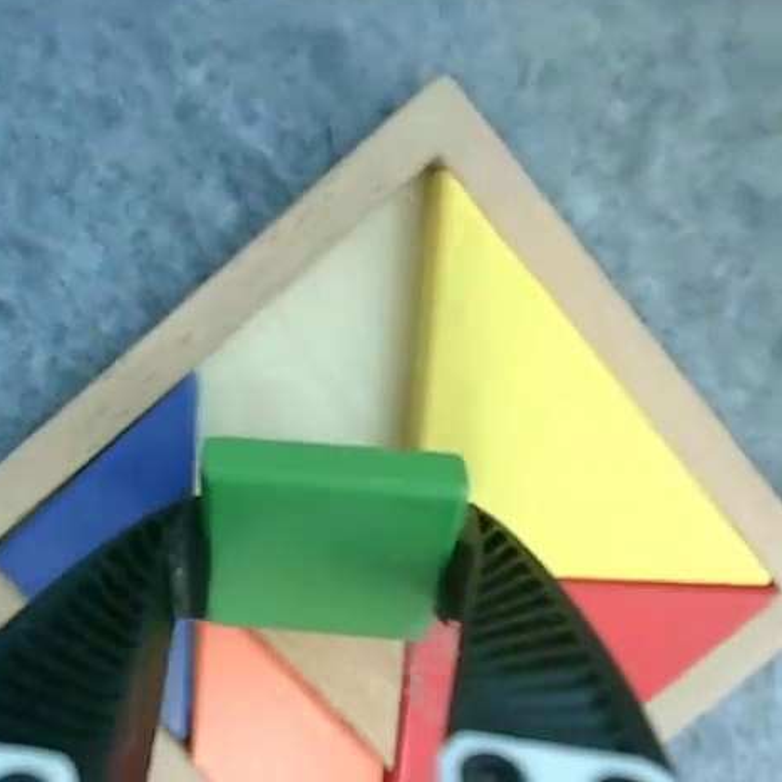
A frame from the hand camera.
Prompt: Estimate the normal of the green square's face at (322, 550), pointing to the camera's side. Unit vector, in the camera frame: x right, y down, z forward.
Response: x=0.02, y=0.57, z=-0.82

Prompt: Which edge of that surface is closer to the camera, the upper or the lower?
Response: Upper

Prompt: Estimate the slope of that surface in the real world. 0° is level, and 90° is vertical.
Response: 27°

